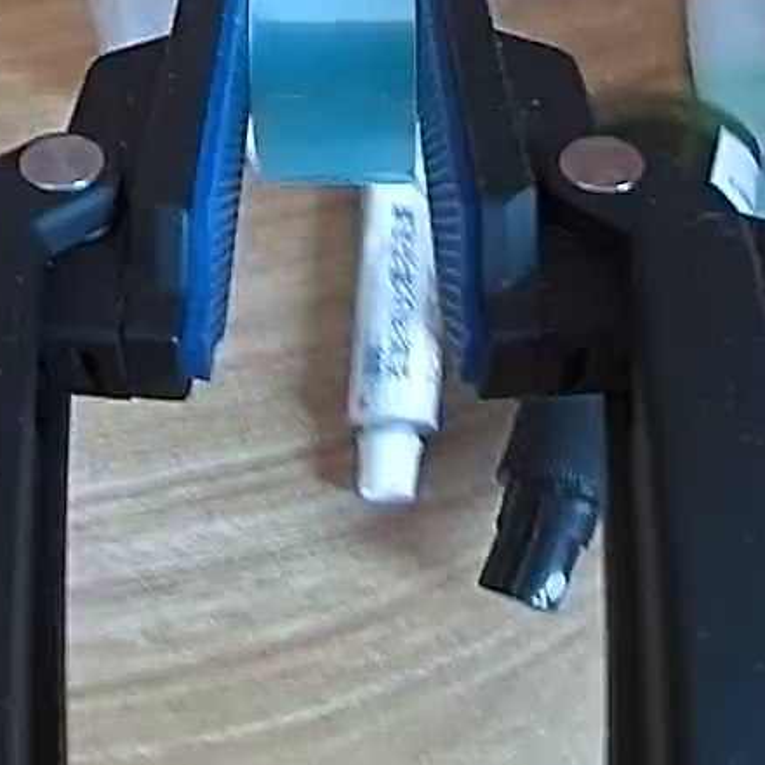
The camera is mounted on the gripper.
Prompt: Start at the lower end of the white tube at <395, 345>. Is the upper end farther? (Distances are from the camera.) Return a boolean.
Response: True

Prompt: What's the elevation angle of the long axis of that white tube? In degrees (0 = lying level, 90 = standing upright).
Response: 0°.

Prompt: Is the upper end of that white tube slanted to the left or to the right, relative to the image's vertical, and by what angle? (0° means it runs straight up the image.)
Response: Right by 1°.

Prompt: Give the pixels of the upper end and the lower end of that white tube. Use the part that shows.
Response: <397, 186> and <393, 503>

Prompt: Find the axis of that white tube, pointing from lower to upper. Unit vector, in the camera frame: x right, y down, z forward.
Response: [0.01, -0.96, 0.27]

